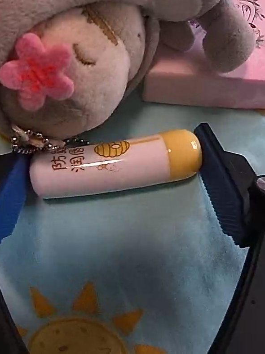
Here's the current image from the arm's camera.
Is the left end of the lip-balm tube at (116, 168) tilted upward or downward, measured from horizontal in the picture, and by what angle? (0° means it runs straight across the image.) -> Downward by 11°.
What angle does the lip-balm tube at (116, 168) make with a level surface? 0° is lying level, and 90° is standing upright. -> 2°.
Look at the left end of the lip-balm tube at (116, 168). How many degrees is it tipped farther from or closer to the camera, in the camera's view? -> Closer to the camera by 3°.
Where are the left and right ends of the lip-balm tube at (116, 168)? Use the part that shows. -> (30, 180) and (202, 148)
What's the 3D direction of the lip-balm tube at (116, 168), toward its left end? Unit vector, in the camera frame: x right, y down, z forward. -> x=-0.97, y=0.20, z=-0.10
